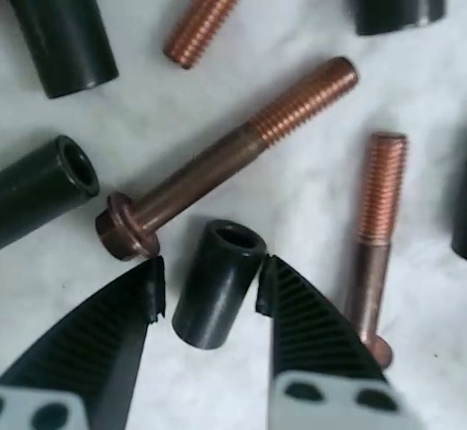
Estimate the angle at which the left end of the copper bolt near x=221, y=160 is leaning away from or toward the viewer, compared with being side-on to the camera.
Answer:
Away from the viewer by 2 degrees
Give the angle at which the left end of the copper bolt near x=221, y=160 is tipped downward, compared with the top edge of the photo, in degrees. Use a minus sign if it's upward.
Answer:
36
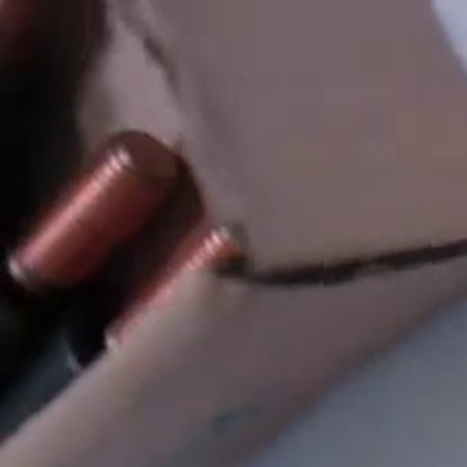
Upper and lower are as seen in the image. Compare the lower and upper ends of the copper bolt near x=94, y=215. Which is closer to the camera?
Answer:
The upper end
